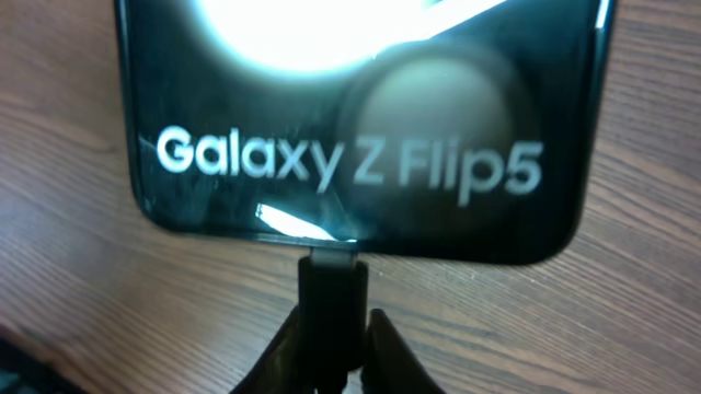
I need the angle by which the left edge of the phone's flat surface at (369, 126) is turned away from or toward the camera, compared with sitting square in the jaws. away by 9 degrees
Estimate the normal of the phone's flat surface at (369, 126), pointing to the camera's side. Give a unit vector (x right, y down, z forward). [-0.16, 0.19, -0.97]
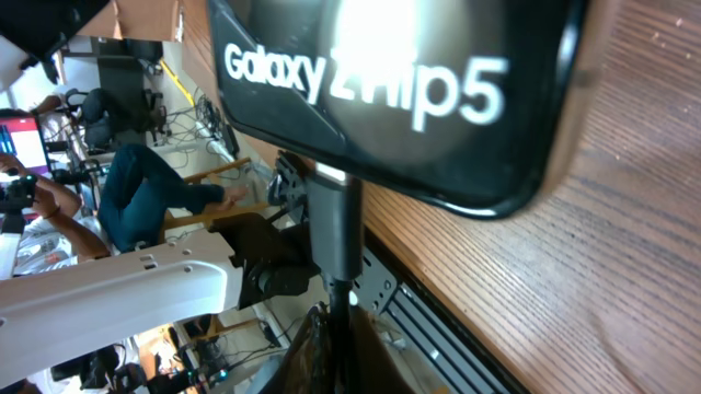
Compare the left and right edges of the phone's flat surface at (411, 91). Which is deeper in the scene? left
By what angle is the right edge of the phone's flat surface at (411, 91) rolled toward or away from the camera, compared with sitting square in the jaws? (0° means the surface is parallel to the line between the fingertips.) toward by 43 degrees
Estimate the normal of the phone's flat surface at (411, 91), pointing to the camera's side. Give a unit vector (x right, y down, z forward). [-0.68, 0.26, -0.69]
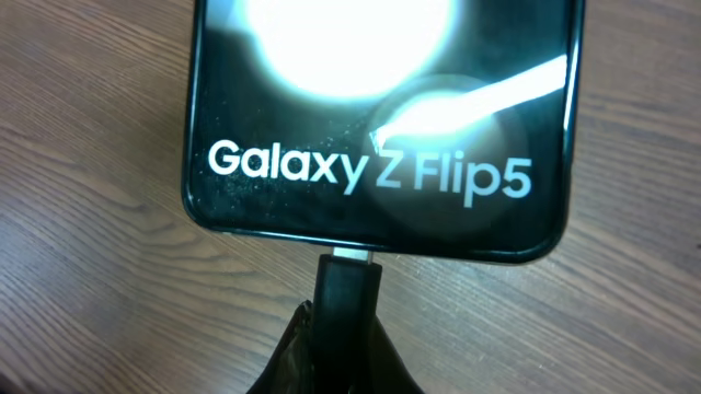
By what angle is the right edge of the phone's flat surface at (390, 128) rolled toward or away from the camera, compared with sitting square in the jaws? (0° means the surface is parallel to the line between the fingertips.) toward by 6 degrees
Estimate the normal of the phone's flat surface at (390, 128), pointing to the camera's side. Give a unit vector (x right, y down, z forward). [-0.11, 0.06, -0.99]
